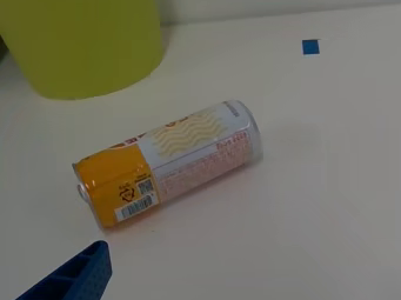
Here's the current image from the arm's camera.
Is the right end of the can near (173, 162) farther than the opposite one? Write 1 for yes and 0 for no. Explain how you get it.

Ends: right (256, 124); left (84, 204)
Axis, left to right (right, down, forward): (0.88, -0.41, 0.24)
Result: 1

